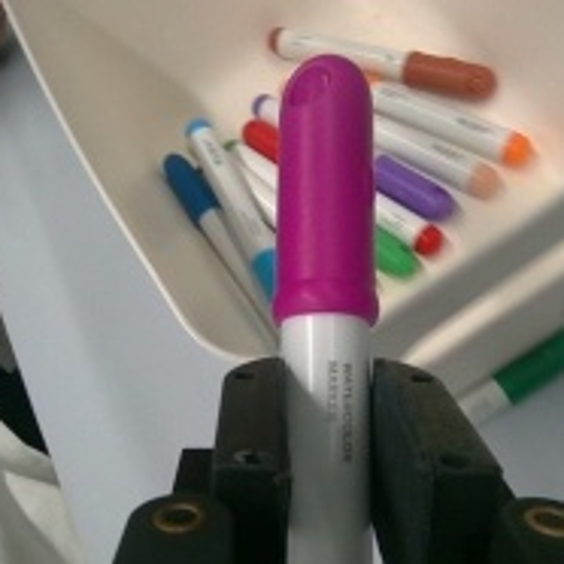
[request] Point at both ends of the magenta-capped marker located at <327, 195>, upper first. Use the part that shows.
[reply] <326, 56> and <327, 323>
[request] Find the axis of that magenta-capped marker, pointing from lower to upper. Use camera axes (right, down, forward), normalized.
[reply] [0.01, -0.96, 0.28]
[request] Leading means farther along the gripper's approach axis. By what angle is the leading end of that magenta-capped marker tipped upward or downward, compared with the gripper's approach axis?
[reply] up by 63 deg
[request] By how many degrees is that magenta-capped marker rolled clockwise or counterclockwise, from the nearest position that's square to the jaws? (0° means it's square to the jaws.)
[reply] CW by 1 deg
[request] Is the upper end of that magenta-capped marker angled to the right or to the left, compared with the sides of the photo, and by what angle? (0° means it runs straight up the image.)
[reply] 0 deg
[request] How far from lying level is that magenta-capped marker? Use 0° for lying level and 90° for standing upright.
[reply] 8 deg
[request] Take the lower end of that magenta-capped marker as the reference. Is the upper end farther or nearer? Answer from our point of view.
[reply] farther
